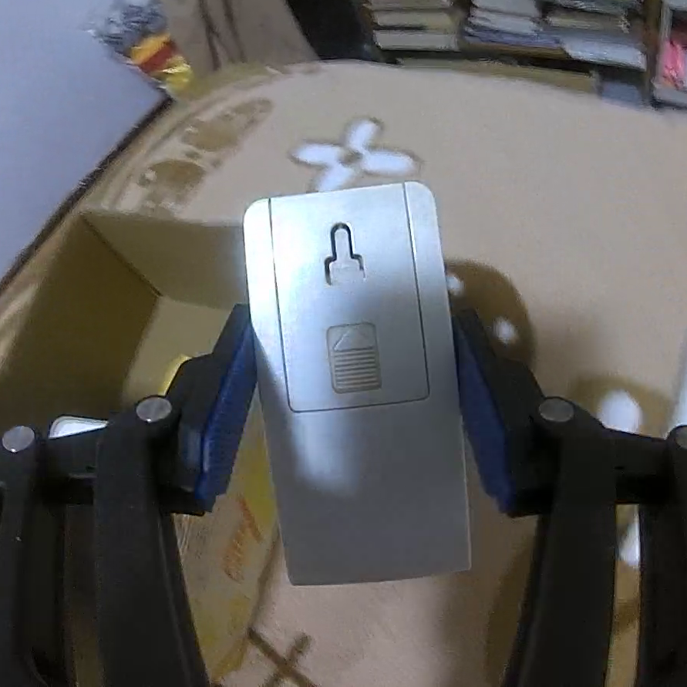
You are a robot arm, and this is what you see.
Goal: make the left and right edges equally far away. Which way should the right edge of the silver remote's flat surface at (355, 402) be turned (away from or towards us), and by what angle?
Turn it 3 deg away from us
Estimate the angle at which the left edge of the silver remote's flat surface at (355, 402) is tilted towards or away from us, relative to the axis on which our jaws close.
4 deg away
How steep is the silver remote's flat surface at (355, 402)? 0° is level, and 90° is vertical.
29 deg
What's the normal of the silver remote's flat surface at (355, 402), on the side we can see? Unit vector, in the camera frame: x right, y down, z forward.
(-0.08, 0.03, -1.00)
